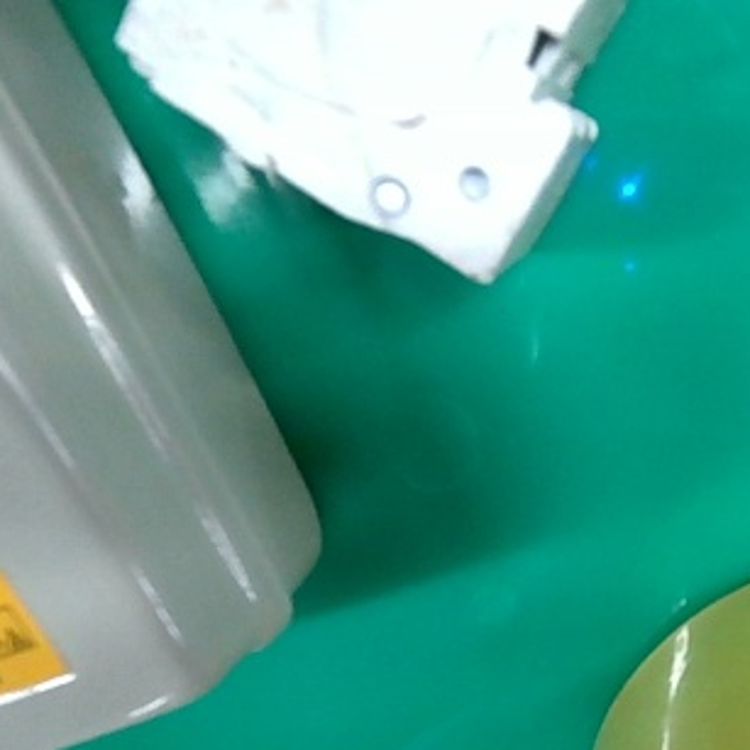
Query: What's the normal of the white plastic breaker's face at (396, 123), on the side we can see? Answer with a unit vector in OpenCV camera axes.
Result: (-0.28, 0.22, -0.94)
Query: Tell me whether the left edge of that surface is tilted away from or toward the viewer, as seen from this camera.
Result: Away
